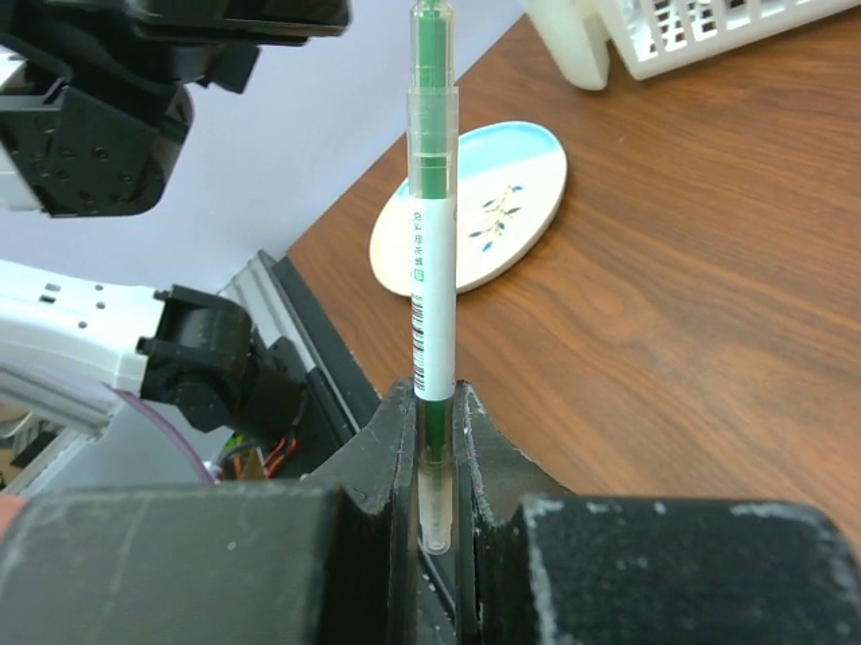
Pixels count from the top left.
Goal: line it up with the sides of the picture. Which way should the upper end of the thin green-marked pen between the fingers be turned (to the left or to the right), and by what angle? 0°.
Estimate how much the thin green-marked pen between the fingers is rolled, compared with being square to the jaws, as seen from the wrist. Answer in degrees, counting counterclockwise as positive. 0
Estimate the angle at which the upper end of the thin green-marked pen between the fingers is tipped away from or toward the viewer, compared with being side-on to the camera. 25° toward.
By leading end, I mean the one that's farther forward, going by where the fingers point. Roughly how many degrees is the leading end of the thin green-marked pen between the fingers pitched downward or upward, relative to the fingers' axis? 64° up.
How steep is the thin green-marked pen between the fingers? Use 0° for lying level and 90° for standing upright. 48°.
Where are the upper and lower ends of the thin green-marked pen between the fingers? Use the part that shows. (433,0) and (436,554)
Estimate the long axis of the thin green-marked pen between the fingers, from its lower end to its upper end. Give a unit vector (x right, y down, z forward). x=-0.01, y=-0.92, z=-0.40
